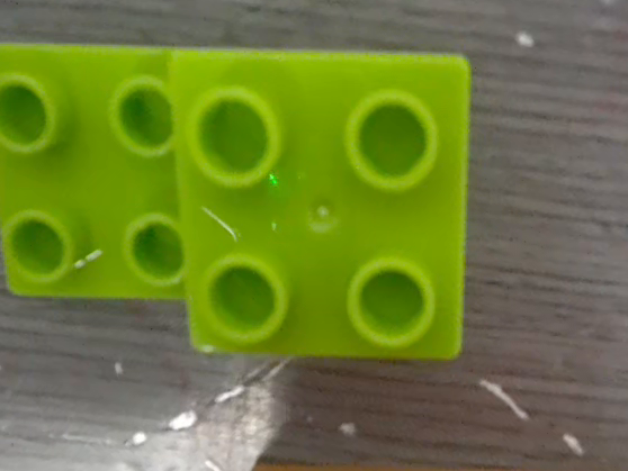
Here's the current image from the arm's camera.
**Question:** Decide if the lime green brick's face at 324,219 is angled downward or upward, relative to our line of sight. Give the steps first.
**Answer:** Normal (right, down, forward): [-0.23, 0.19, -0.95]
Result: downward

